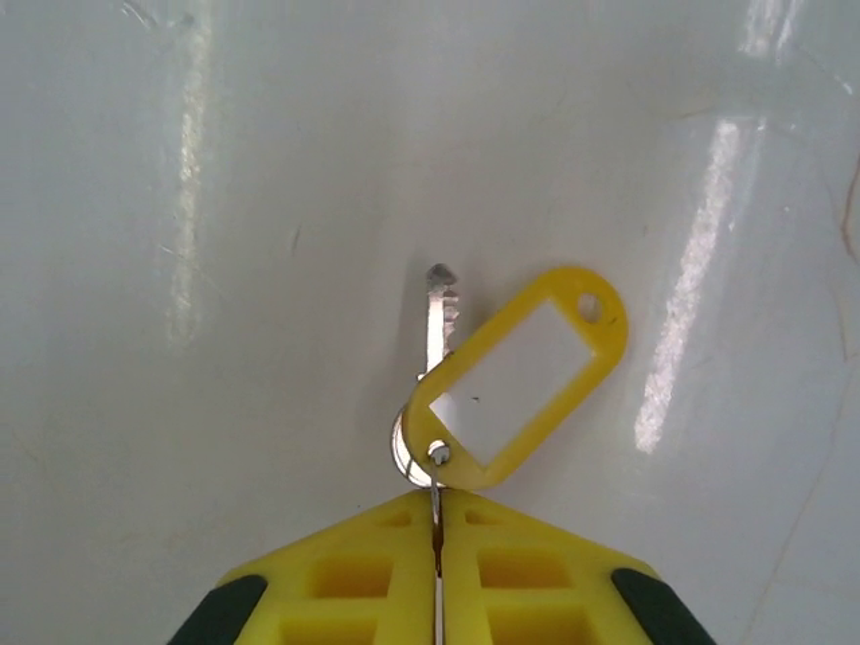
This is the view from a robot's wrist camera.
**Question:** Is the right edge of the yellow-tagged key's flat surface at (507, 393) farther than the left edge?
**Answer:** yes

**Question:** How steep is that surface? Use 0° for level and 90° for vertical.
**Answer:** 18°

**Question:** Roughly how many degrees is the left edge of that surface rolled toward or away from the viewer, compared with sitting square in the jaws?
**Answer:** toward by 8°

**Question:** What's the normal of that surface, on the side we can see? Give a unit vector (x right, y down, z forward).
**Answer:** x=0.12, y=0.02, z=-0.99

